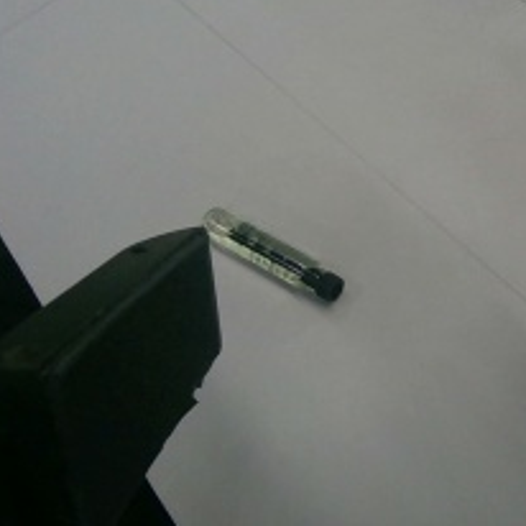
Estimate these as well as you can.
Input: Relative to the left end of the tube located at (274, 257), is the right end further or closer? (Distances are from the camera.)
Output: closer
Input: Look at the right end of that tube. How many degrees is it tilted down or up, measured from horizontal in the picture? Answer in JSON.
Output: {"direction": "down", "degrees": 29}
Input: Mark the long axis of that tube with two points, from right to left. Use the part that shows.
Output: (341, 294) and (204, 218)
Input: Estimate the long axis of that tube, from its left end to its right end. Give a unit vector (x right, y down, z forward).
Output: (0.69, 0.41, -0.60)
